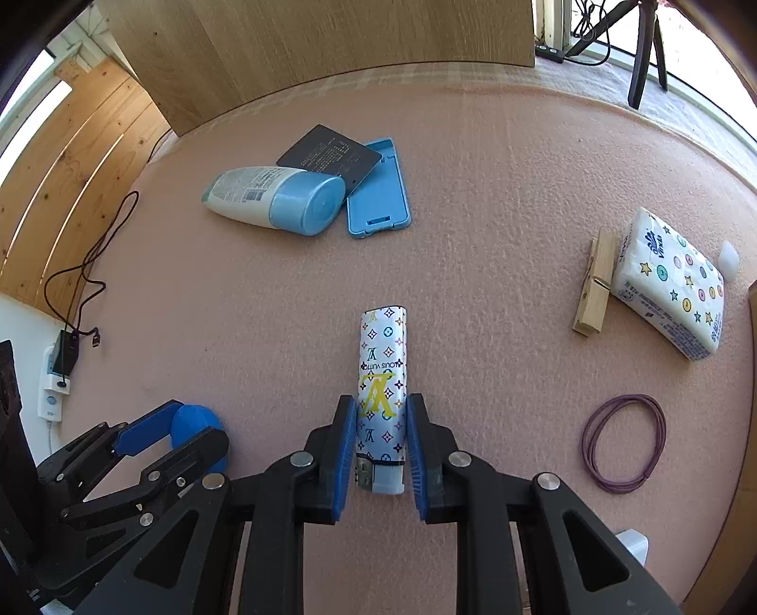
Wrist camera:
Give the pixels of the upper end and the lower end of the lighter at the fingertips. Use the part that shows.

<383, 306> and <380, 494>

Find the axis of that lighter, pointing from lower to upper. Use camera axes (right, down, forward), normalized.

(0.02, -0.93, 0.36)

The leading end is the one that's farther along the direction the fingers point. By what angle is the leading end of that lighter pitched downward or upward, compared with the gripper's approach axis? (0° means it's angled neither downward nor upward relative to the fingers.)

58° upward

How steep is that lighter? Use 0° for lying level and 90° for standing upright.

0°

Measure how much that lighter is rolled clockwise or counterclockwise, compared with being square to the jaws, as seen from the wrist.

1° clockwise

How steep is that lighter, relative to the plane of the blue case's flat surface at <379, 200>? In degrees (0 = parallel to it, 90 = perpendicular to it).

1°

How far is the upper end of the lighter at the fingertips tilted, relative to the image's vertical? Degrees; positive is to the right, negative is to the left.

1

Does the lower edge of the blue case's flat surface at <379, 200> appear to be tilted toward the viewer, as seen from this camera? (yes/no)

yes

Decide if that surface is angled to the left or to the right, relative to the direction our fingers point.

to the left

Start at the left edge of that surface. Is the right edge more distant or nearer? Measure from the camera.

nearer

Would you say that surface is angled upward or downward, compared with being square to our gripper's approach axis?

upward

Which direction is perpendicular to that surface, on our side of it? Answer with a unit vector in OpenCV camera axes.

(-0.24, -0.34, -0.91)

